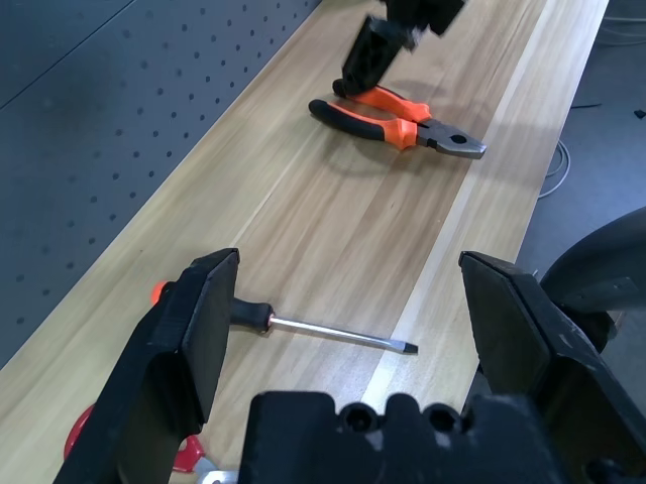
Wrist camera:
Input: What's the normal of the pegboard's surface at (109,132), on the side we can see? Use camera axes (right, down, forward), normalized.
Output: [0.86, 0.34, -0.37]
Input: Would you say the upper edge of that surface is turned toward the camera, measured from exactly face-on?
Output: yes
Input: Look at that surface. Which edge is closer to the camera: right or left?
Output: left
